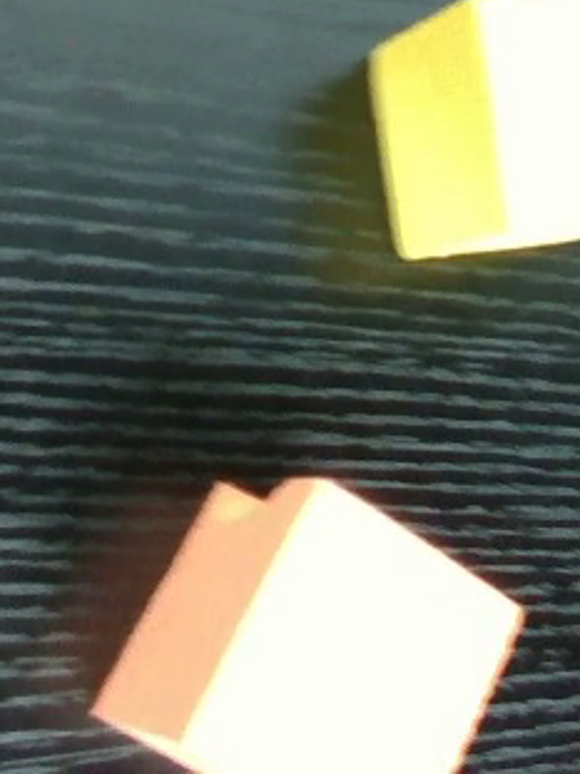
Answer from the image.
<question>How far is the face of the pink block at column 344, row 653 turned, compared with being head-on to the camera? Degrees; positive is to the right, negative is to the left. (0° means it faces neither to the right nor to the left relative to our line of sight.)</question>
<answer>28</answer>
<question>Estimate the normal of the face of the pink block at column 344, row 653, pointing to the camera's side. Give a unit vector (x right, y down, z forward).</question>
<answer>[0.44, -0.06, -0.90]</answer>
